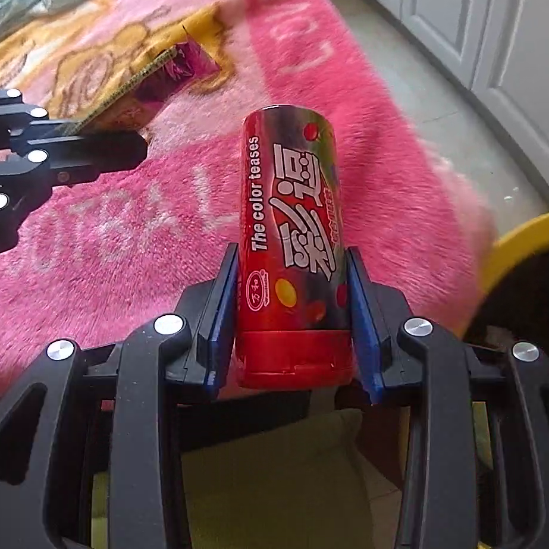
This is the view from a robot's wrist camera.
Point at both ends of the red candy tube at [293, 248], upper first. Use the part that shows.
[290, 105] and [297, 389]

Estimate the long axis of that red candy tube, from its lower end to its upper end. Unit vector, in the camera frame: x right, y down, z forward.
(-0.01, -0.98, 0.21)

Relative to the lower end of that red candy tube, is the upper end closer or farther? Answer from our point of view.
farther

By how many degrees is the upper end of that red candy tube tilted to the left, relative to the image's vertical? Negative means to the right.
2

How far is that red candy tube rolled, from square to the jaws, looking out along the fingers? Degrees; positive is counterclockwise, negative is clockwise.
2

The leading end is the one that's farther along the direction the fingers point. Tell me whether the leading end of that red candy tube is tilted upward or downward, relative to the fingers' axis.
upward

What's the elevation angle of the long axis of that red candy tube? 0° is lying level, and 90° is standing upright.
9 degrees

